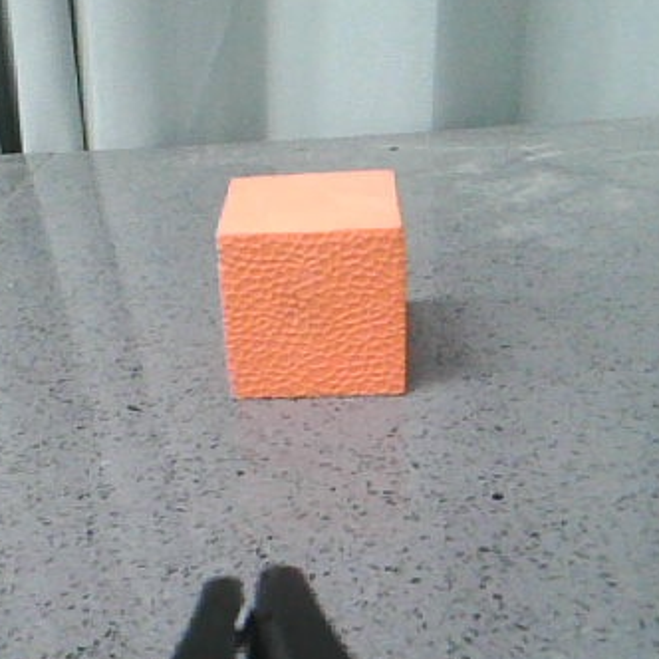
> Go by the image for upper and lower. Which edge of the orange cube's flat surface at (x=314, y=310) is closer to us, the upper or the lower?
The upper edge.
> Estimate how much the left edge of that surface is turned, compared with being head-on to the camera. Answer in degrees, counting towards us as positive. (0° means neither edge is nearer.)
-1
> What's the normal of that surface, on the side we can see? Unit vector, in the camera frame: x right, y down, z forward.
x=0.00, y=0.45, z=-0.90
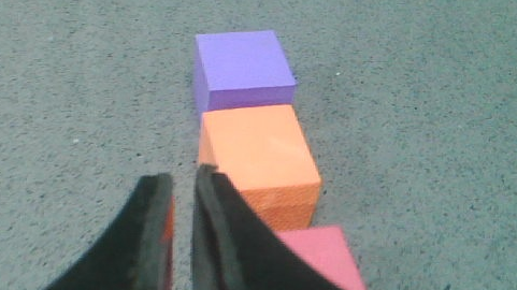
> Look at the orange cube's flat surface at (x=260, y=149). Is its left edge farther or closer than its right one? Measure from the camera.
Closer.
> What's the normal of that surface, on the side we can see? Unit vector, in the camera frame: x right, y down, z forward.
x=0.12, y=-0.64, z=-0.76
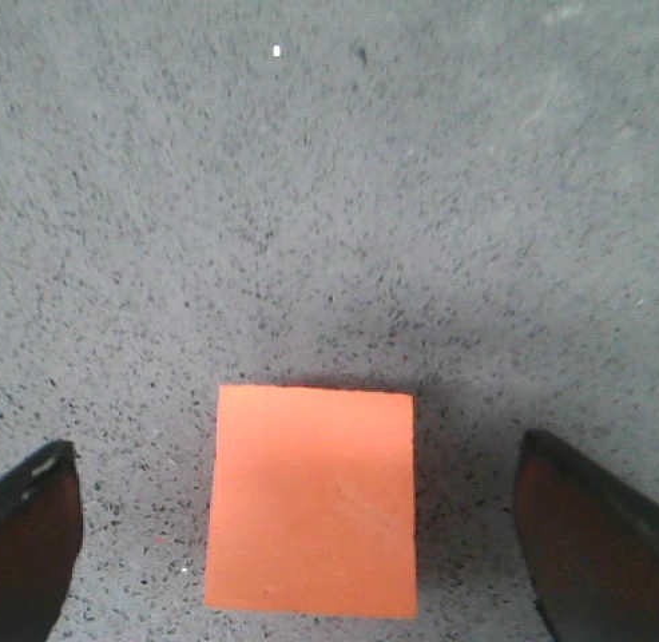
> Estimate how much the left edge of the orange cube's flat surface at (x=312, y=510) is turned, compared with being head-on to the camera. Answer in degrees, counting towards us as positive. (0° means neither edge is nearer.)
5
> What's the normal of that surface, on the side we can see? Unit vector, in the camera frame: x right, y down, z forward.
x=0.11, y=-0.35, z=-0.93
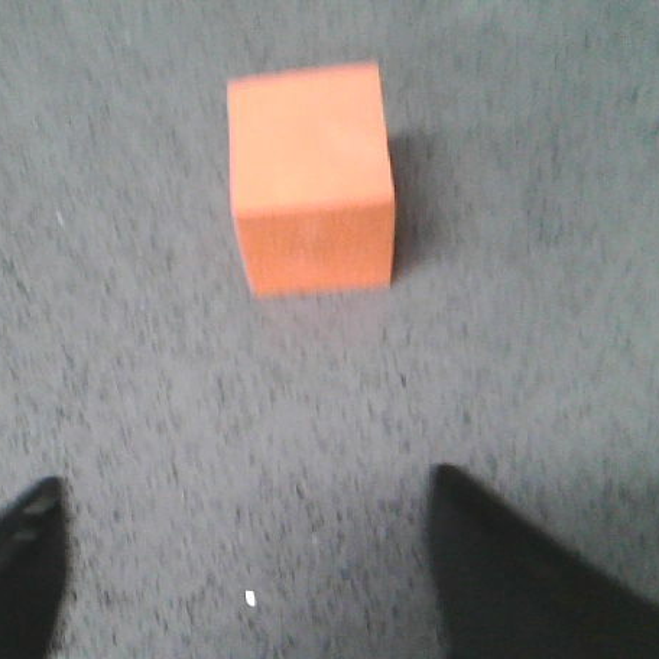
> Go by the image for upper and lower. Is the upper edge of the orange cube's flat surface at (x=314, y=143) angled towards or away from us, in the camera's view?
Away from us.
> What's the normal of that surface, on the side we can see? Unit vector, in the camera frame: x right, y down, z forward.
x=-0.03, y=-0.45, z=-0.89
